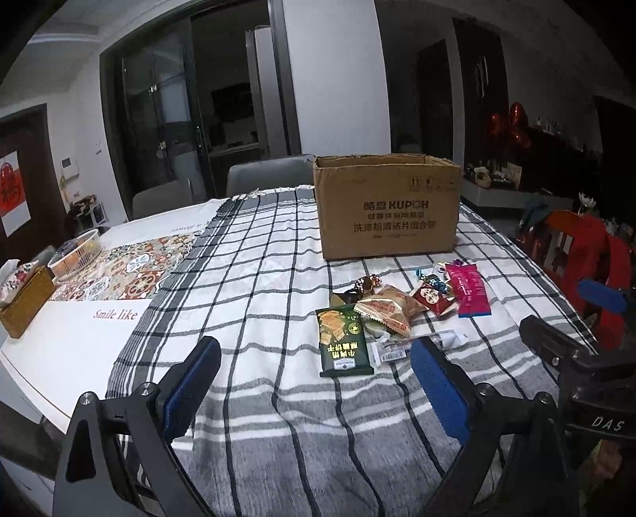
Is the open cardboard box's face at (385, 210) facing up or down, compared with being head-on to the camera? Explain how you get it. Normal (right, down, forward): x=-0.01, y=0.52, z=-0.85
Result: Down.
